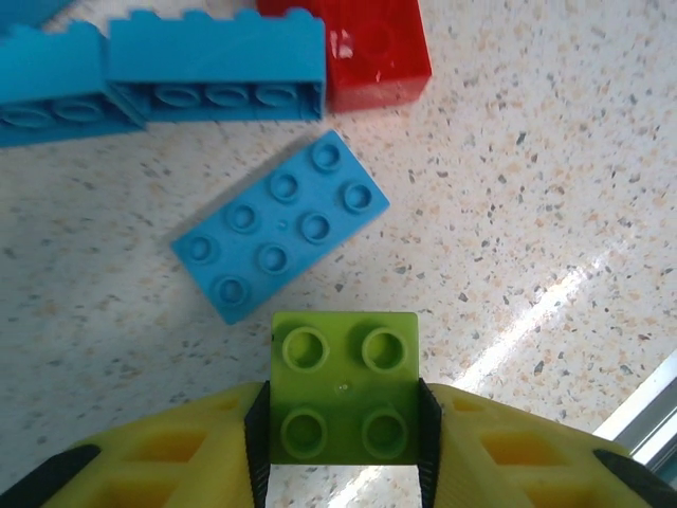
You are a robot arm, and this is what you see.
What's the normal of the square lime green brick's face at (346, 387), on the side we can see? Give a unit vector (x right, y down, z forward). (-0.01, -0.17, -0.99)
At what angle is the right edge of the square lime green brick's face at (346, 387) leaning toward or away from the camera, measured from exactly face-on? 0 degrees
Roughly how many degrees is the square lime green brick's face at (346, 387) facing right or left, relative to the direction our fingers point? Right by 1 degree
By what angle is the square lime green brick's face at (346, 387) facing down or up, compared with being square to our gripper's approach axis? Up by 37 degrees
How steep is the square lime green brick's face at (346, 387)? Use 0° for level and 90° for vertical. 7 degrees
